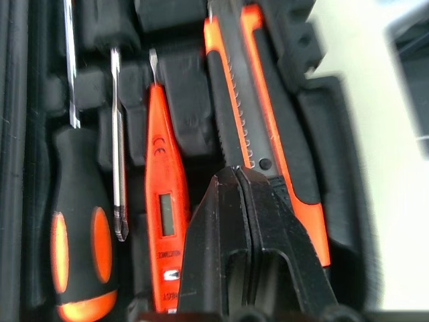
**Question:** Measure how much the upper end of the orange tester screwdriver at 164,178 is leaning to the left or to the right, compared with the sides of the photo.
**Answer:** Left by 3 deg.

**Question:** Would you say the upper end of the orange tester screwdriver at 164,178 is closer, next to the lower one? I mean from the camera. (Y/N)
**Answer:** N

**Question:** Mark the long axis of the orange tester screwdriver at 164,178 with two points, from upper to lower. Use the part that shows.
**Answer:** 156,49 and 172,312

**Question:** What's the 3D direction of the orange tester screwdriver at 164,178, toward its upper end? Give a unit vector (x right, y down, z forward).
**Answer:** [-0.10, -0.96, 0.24]

